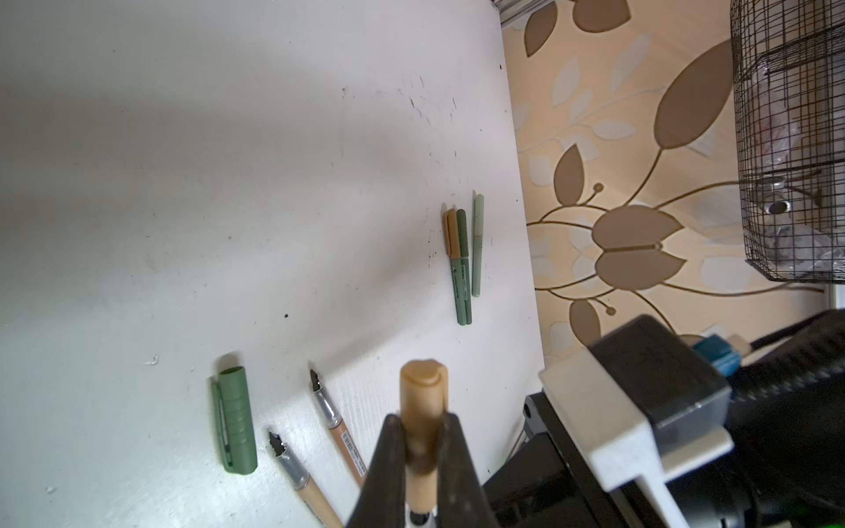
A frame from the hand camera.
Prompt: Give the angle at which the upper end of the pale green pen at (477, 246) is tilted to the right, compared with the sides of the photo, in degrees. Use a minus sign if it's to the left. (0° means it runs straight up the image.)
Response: 2

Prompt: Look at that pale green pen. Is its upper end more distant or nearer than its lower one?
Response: More distant.

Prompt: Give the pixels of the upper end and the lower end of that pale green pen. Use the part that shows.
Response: (479, 194) and (475, 296)

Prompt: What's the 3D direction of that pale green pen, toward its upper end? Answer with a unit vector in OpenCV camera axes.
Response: x=0.07, y=-0.98, z=0.16

